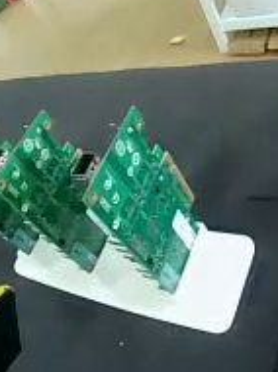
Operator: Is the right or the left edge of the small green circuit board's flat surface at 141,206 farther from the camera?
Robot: The right edge.
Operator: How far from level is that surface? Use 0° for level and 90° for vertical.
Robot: 90 deg.
